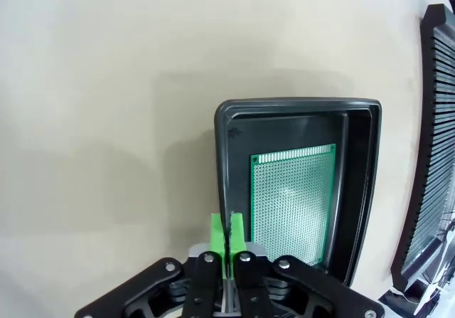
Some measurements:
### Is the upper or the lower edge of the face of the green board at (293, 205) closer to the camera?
Upper.

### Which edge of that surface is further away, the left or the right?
Right.

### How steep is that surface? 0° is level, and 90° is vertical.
4°.

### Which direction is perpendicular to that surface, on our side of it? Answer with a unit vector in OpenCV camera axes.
(0.36, 0.24, -0.90)

